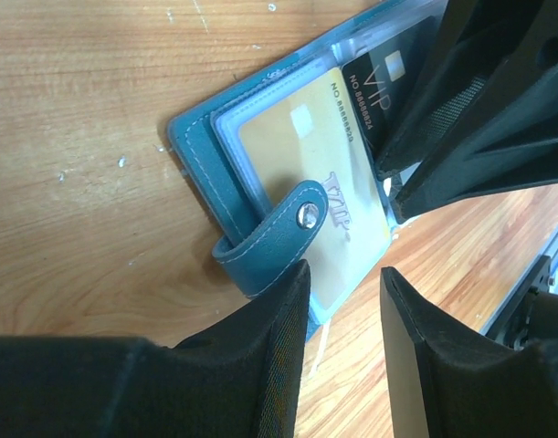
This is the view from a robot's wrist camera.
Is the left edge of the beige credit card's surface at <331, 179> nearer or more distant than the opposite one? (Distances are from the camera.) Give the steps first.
Normal (right, down, forward): x=0.64, y=0.13, z=-0.76
Result: Nearer.
